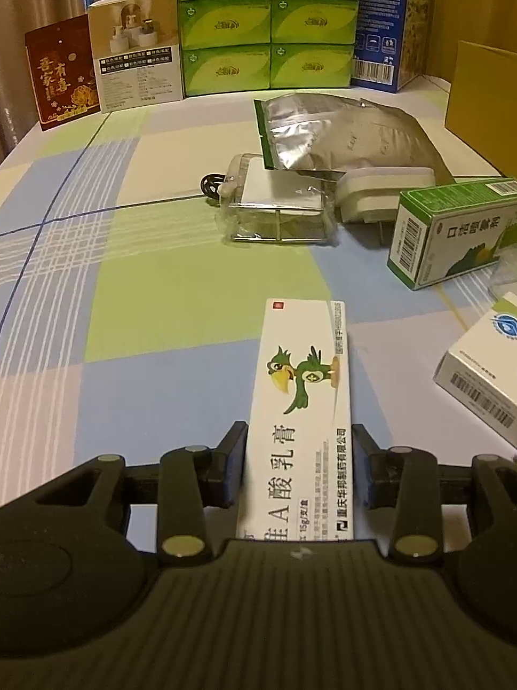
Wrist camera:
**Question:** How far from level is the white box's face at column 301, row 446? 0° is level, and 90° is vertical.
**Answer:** 1°.

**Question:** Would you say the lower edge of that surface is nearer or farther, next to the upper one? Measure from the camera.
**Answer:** Nearer.

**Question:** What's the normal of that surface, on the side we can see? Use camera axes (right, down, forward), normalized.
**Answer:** x=-0.07, y=-0.62, z=-0.78

